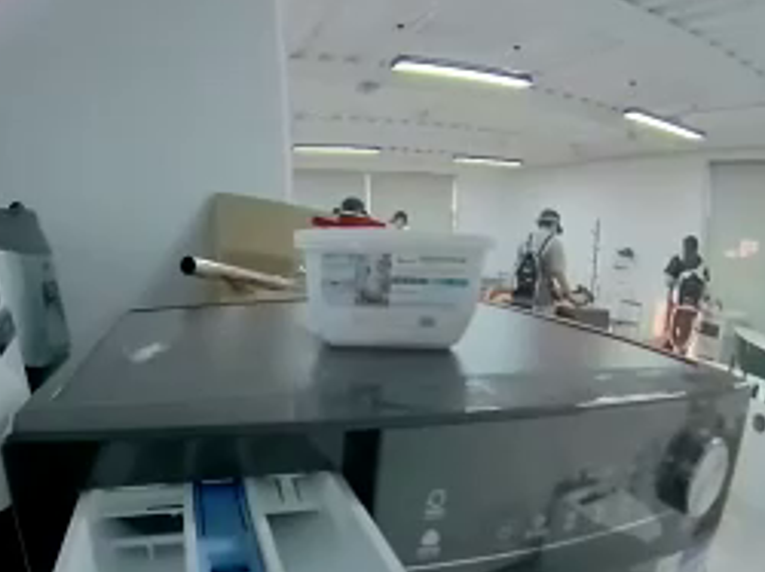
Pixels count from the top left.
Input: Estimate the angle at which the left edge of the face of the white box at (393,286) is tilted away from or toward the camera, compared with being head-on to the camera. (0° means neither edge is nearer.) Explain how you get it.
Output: Normal (right, down, forward): [0.08, 0.13, -0.99]
Result: Toward by 6°.
